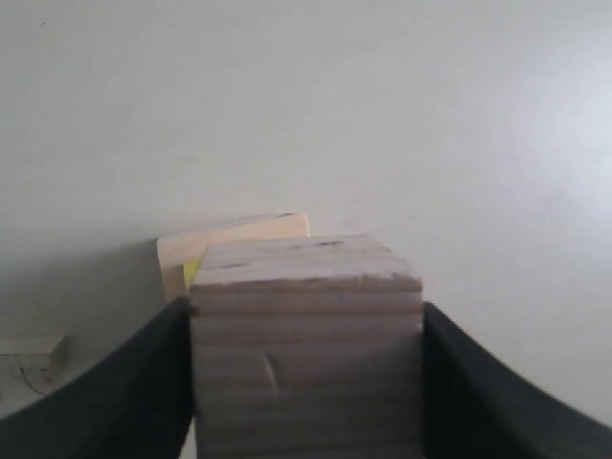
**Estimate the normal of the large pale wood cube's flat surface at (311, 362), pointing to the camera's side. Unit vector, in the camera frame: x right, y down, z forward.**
[0.12, 0.15, -0.98]

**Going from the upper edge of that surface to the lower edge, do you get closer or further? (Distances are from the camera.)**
Further

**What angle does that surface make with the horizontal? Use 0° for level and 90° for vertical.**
12°

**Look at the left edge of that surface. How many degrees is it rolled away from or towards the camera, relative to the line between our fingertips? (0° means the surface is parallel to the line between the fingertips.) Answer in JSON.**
{"direction": "towards", "degrees": 6}

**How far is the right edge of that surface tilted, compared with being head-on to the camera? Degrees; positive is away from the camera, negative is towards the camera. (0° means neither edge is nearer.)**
8

